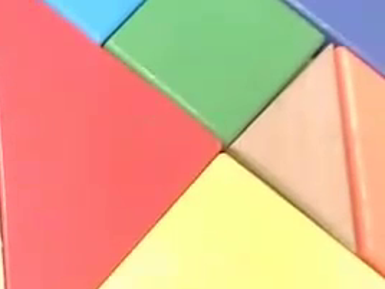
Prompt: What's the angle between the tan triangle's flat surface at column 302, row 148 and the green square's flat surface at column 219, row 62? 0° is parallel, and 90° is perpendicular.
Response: 1 deg

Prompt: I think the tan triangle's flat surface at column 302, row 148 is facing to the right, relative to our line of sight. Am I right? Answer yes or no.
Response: yes

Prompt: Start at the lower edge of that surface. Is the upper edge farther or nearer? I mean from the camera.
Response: farther

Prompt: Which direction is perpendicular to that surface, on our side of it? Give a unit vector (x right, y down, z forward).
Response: x=0.36, y=-0.41, z=-0.84

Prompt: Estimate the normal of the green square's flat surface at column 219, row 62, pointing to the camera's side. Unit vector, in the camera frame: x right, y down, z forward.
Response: x=0.37, y=-0.40, z=-0.84

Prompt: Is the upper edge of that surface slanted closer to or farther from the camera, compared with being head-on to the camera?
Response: farther

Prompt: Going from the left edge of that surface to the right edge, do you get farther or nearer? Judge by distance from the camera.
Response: farther

